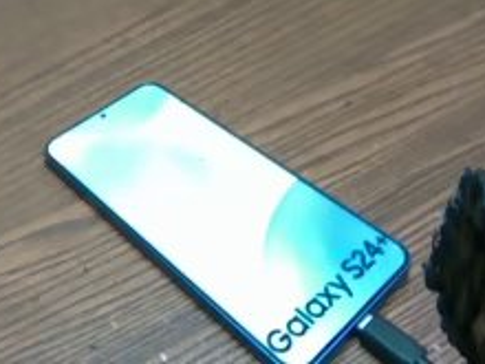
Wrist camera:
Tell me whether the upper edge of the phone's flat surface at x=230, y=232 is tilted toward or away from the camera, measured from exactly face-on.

away

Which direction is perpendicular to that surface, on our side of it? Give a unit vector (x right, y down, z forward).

x=0.02, y=-0.68, z=-0.73

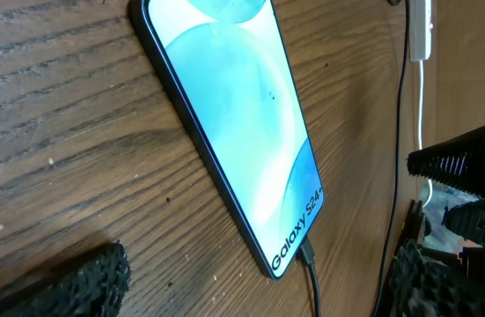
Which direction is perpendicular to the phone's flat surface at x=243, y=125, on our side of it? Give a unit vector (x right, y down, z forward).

x=0.74, y=0.09, z=-0.67

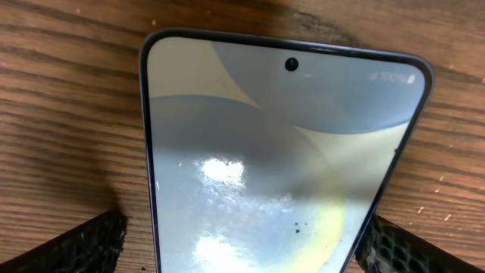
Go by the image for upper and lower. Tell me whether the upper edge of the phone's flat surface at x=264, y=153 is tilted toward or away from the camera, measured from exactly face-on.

toward

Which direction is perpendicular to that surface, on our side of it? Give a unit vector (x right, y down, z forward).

x=0.00, y=0.43, z=-0.90

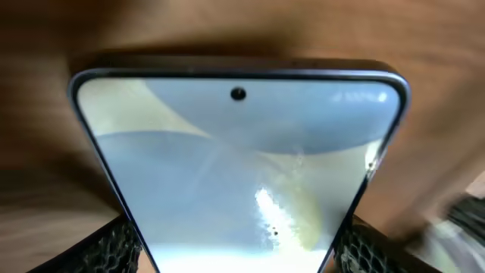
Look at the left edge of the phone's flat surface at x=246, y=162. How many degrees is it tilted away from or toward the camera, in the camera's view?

1 degree away

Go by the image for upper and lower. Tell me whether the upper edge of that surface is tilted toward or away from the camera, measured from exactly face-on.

toward

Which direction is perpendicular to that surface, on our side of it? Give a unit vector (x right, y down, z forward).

x=-0.02, y=0.60, z=-0.80

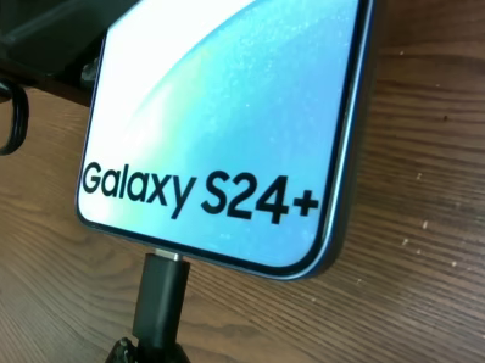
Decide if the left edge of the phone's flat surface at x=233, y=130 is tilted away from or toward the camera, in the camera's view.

away

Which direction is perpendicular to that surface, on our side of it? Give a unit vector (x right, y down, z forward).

x=-0.51, y=-0.17, z=-0.84

